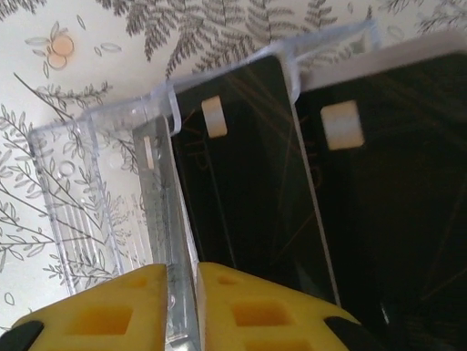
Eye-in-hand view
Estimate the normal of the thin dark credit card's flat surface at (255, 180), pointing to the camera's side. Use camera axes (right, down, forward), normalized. x=-0.61, y=0.21, z=-0.76
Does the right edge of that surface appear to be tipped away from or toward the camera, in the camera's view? toward the camera
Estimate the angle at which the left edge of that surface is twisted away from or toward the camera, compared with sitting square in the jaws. 46° away from the camera
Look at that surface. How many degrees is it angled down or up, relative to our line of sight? 16° down
